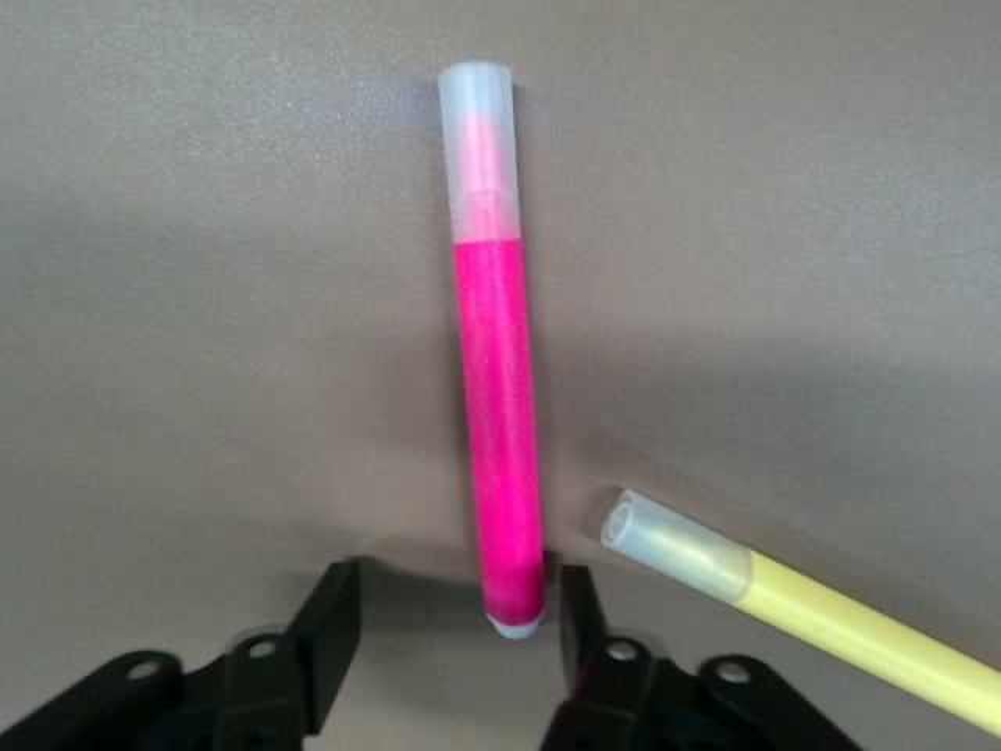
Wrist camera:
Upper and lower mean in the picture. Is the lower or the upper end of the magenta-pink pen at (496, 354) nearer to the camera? Upper
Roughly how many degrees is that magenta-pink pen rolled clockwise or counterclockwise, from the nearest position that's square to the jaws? 3 degrees counterclockwise
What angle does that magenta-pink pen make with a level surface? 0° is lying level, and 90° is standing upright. 2 degrees
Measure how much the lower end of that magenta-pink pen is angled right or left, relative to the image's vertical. 4 degrees right
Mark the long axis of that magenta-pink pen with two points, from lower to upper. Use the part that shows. (517, 638) and (474, 61)
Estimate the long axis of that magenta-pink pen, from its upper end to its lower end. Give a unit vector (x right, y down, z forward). (0.07, 0.98, 0.17)
